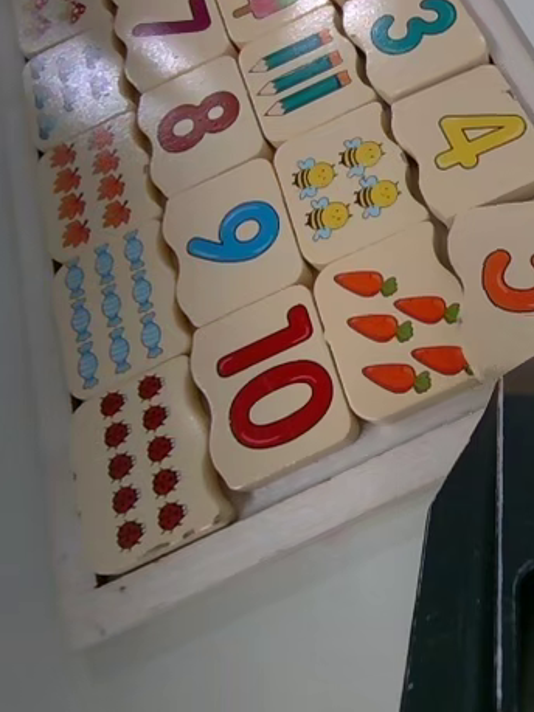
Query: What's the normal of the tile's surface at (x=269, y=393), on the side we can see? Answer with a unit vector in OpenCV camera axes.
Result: [-0.49, -0.30, -0.82]
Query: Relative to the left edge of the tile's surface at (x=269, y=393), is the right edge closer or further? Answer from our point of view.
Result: closer
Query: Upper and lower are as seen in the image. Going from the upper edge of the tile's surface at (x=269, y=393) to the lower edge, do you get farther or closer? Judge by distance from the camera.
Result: closer
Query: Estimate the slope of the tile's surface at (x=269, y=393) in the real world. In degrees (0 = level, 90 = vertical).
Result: 2°
